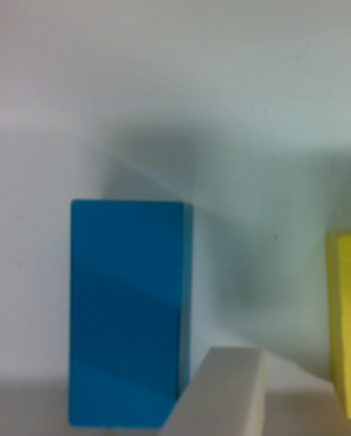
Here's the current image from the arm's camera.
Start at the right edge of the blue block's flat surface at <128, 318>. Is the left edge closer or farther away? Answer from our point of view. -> farther away
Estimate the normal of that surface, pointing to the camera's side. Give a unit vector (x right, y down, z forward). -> [-0.16, 0.03, -0.99]
